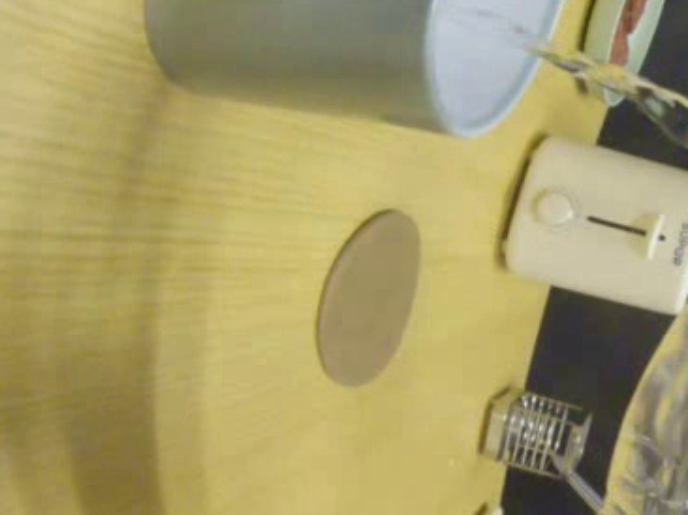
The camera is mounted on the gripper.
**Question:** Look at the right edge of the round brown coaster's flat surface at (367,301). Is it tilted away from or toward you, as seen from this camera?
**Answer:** away from me

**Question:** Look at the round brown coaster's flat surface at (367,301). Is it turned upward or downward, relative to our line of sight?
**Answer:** downward

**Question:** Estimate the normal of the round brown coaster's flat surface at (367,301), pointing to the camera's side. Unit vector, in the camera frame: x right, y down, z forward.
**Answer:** x=0.82, y=0.22, z=-0.52

